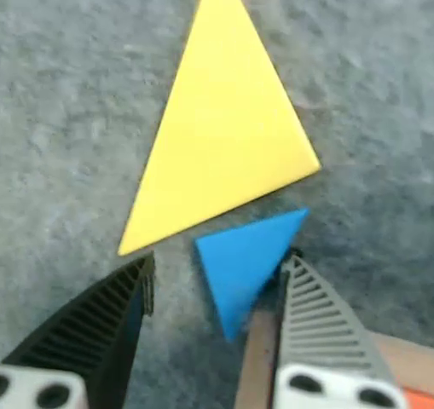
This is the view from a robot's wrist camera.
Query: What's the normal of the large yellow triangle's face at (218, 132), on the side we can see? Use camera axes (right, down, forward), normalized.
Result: [-0.22, 0.07, -0.97]
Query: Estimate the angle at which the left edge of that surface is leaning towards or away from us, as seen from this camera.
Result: 12° away.
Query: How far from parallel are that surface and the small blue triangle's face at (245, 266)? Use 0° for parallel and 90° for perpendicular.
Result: 1°.
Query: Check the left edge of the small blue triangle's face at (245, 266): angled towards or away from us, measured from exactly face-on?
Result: Away.
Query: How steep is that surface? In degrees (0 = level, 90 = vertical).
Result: 1°.
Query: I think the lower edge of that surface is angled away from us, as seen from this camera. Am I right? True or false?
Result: True.
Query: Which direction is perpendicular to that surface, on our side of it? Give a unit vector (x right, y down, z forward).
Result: [-0.20, 0.08, -0.98]
